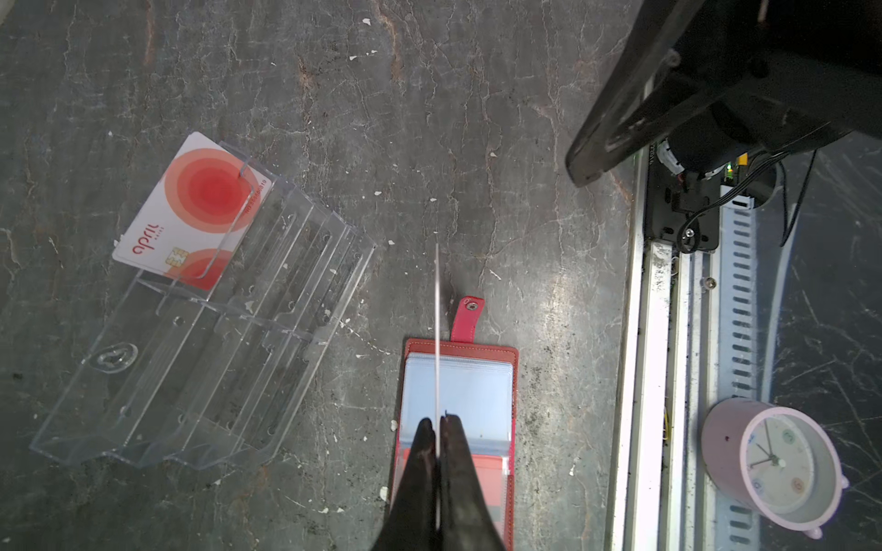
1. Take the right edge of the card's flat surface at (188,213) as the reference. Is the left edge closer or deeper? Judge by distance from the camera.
Closer
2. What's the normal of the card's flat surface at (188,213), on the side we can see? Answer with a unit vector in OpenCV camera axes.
x=0.75, y=0.26, z=-0.61
